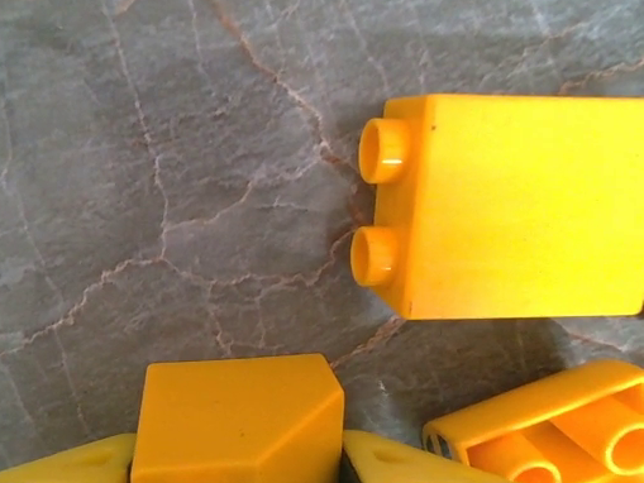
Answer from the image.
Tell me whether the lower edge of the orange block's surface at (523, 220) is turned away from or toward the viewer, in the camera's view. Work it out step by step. Normal (right, down, forward): x=0.24, y=0.22, z=-0.94
Result: away
